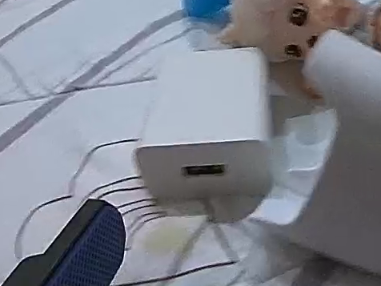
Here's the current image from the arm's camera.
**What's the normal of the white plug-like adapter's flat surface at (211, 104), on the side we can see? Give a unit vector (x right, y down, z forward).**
(-0.18, -0.72, -0.67)

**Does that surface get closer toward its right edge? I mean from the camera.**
yep

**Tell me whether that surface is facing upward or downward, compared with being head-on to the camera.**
up

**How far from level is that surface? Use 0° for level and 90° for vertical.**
4 degrees

